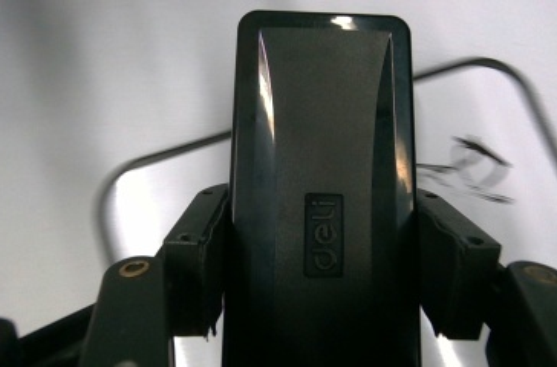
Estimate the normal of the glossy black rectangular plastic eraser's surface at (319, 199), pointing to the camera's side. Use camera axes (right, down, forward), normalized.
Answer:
[-0.02, -0.12, -0.99]
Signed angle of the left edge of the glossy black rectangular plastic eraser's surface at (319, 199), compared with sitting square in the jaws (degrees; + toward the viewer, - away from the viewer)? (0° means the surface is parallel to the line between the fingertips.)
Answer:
-1
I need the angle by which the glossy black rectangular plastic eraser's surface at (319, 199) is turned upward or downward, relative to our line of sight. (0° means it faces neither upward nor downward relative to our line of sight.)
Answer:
4° up
